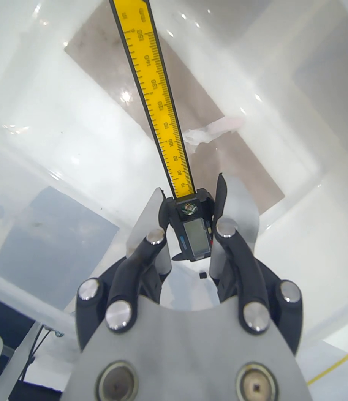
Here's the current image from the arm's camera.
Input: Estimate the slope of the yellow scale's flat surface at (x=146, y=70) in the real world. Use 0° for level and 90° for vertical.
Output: 13°
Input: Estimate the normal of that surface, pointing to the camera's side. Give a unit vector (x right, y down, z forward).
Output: x=0.13, y=0.52, z=-0.84
